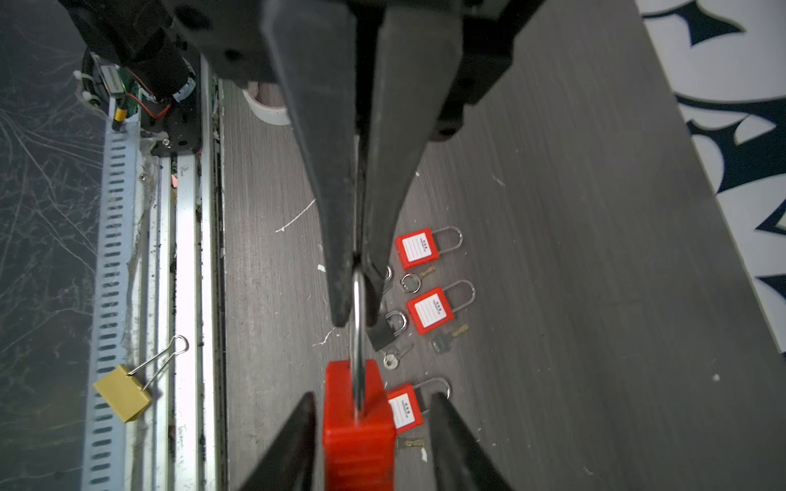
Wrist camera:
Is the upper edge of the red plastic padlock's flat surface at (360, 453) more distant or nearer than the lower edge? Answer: nearer
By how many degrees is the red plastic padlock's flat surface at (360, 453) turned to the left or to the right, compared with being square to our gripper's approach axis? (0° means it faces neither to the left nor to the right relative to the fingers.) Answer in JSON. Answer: {"direction": "right", "degrees": 7}
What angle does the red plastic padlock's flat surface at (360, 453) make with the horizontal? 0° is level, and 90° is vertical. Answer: 24°
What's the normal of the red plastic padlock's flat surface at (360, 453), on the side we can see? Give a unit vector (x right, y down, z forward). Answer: x=0.20, y=0.18, z=-0.96
